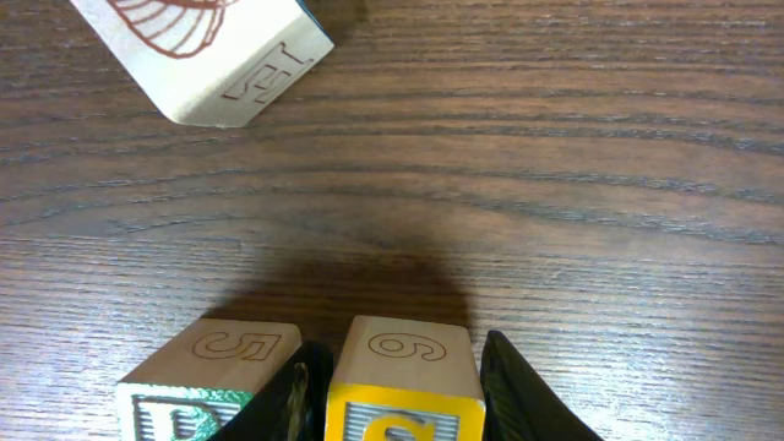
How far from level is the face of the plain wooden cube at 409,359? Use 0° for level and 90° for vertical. 87 deg
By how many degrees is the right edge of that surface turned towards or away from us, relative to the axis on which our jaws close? 3 deg away
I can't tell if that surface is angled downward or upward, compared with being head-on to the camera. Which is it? Up
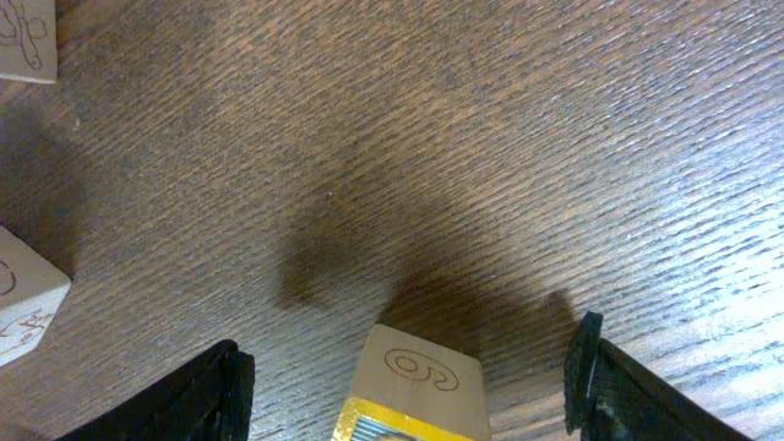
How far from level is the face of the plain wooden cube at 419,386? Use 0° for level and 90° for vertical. 89 deg
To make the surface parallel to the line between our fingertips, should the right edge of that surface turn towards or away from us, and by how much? Turn it 19 deg towards us
